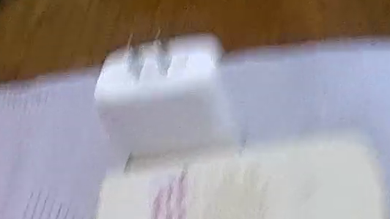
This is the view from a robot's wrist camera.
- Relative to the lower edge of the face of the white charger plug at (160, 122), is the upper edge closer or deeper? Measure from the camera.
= closer
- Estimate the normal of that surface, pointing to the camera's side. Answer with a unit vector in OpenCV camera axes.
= [-0.07, 0.60, -0.80]
